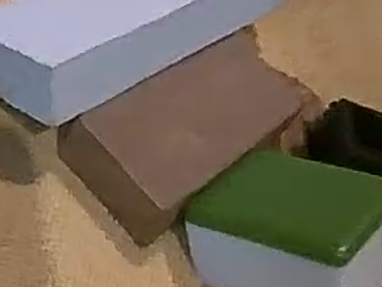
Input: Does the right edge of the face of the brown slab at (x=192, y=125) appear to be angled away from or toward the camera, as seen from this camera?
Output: away from the camera
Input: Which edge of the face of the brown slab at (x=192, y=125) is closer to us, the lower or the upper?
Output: the lower edge
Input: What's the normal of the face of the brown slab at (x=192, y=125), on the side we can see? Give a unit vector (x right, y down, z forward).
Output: x=0.45, y=-0.53, z=-0.72
